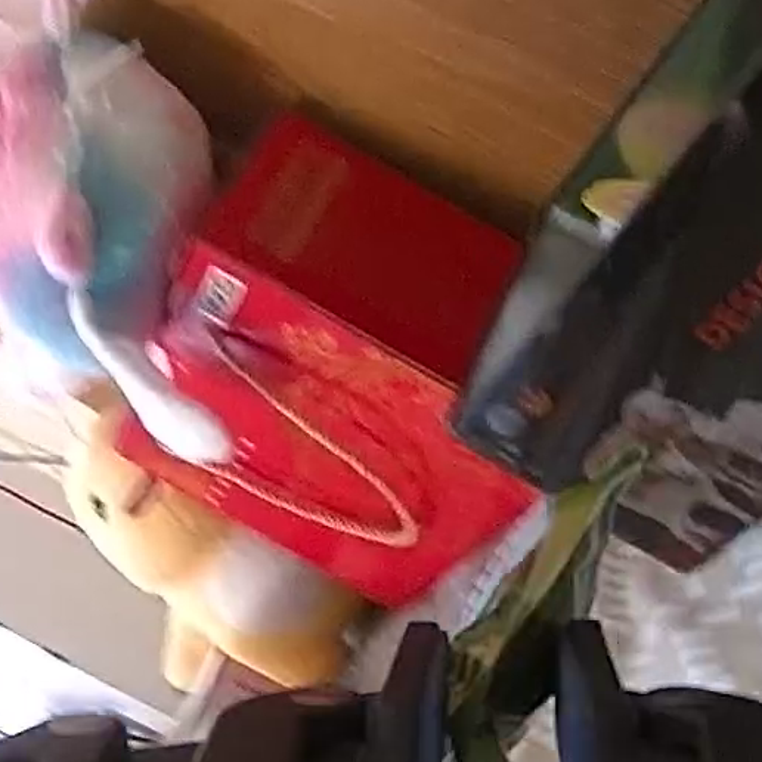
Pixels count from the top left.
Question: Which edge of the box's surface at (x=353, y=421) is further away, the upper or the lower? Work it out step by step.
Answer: Normal (right, down, forward): [-0.34, 0.70, -0.63]
Result: Lower.

